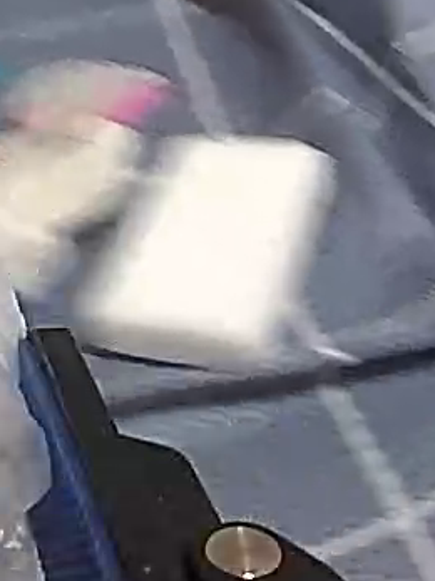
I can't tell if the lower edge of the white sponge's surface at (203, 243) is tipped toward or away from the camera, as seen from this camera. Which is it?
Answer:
Toward the camera.
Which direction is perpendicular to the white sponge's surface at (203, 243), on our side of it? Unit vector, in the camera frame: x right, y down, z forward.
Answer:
x=-0.07, y=-0.70, z=-0.71
